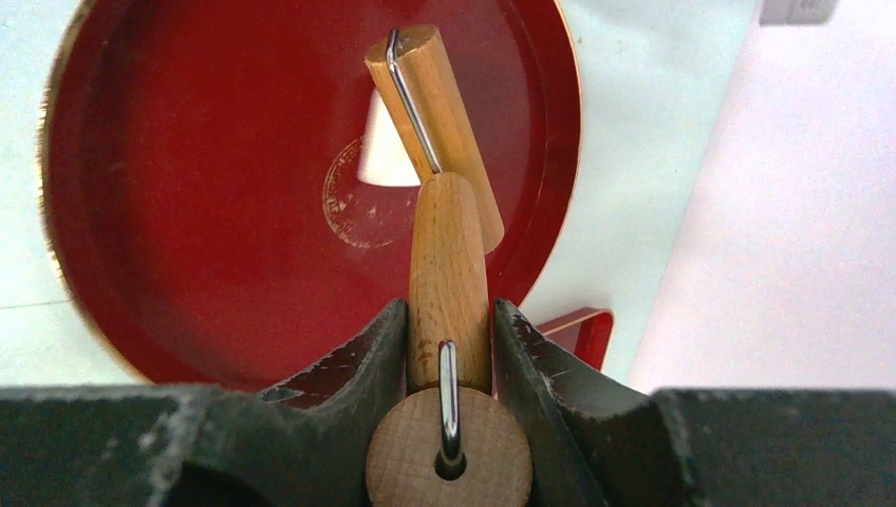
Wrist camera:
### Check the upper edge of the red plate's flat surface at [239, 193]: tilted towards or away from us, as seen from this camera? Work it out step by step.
Normal (right, down, forward): (0.59, 0.37, -0.72)
Result: Towards

